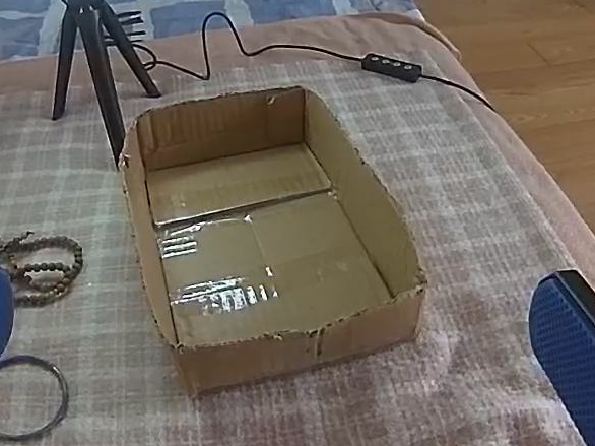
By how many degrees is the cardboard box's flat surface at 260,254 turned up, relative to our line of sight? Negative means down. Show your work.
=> Normal (right, down, forward): (-0.03, -0.72, -0.69)
Result: 44
